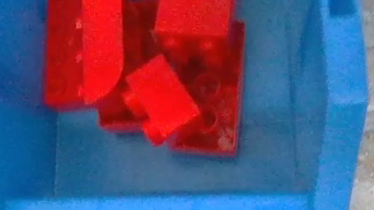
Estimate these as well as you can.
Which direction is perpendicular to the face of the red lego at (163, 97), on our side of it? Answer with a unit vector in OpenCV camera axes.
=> x=-0.12, y=-0.20, z=-0.97
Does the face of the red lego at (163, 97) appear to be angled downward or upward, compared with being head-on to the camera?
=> up
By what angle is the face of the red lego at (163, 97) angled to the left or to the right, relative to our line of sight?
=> 10° left
